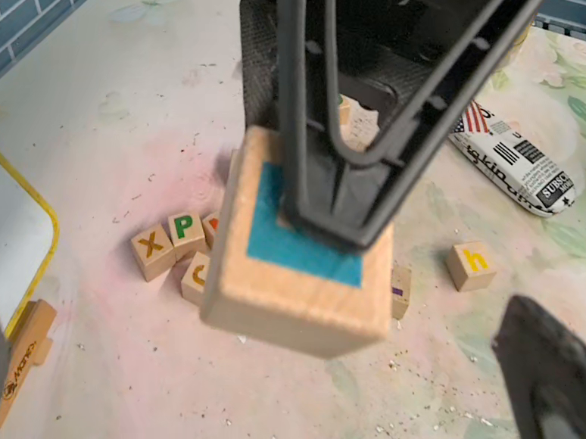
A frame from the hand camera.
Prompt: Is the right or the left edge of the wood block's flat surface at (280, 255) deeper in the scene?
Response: right

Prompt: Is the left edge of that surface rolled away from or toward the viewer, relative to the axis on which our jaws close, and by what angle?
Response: 8° toward

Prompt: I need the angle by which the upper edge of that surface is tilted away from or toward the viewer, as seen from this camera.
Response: 7° away

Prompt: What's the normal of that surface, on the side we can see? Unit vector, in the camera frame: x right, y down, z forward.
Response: [0.20, -0.17, -0.96]

